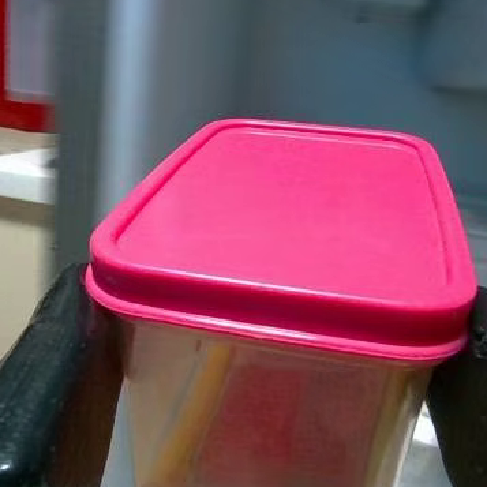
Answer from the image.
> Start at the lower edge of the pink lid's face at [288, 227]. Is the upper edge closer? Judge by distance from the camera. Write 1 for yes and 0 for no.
0
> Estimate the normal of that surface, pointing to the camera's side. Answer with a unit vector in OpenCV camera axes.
(0.04, -0.90, -0.43)
